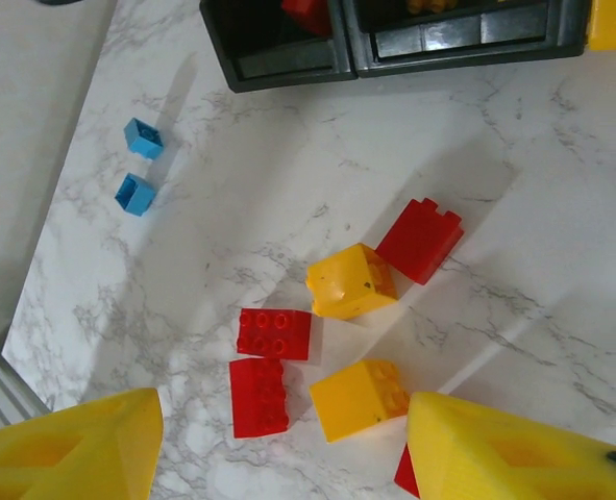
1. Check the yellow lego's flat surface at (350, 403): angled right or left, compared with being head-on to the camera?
Left
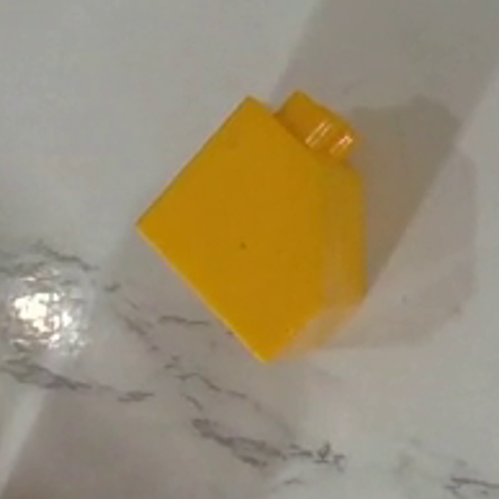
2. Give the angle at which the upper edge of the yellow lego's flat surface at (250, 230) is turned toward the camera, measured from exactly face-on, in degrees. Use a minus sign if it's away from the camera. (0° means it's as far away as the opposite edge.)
-2
